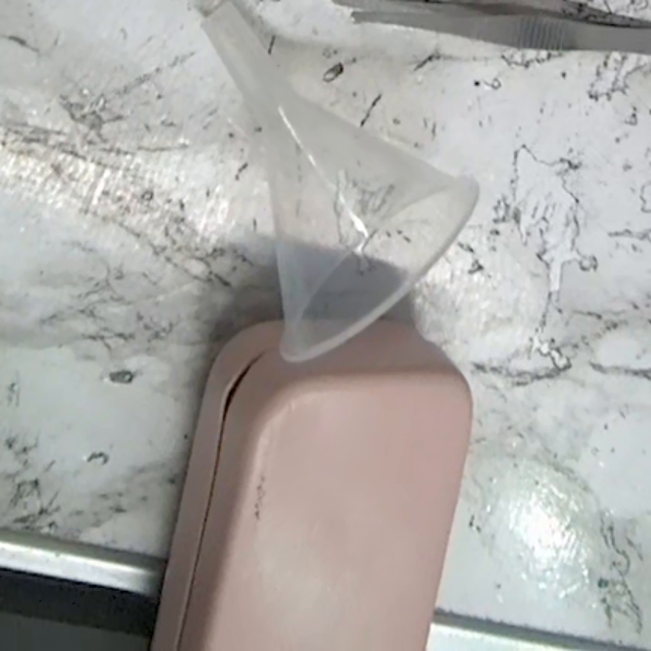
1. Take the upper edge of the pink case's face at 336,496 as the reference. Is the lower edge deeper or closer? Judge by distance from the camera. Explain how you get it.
Normal (right, down, forward): [0.43, 0.48, -0.77]
Result: Deeper.
